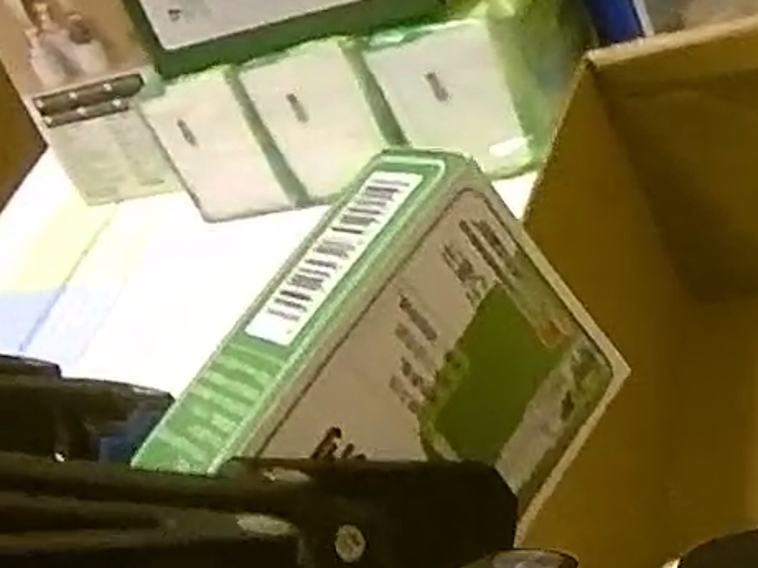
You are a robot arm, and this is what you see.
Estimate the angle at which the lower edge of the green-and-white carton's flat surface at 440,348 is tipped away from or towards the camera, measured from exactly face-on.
3 degrees away from the camera
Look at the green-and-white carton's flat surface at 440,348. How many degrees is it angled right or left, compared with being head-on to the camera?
33 degrees right
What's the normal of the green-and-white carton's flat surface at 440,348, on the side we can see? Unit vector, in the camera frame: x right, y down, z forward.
x=0.50, y=0.02, z=-0.87
